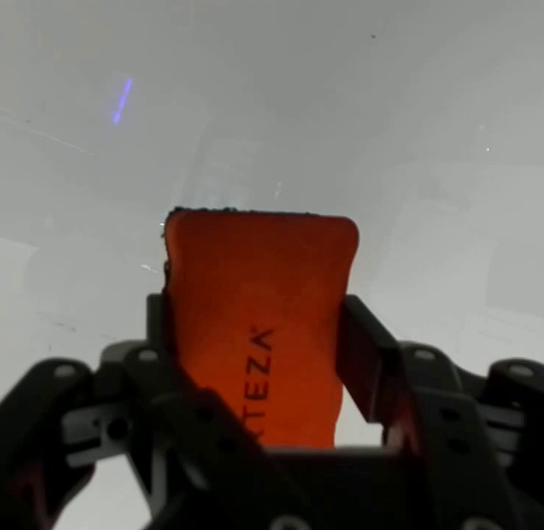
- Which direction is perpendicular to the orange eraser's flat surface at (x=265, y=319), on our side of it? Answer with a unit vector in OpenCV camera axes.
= x=0.32, y=0.16, z=-0.93
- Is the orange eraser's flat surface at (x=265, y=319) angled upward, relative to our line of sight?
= nope
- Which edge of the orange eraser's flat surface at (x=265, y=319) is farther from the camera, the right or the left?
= the right edge
